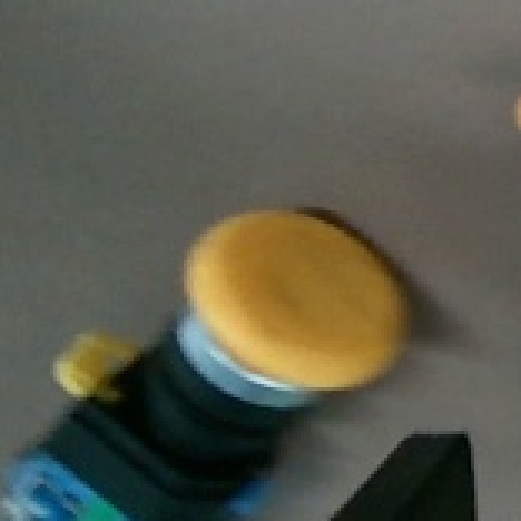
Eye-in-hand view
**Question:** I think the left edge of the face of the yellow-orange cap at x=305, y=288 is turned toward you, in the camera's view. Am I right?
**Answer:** yes

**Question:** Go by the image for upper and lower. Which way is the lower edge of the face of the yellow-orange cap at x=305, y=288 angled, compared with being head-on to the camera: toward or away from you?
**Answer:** toward

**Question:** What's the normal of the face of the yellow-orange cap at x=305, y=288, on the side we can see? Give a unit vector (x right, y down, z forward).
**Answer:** (0.34, -0.53, -0.77)

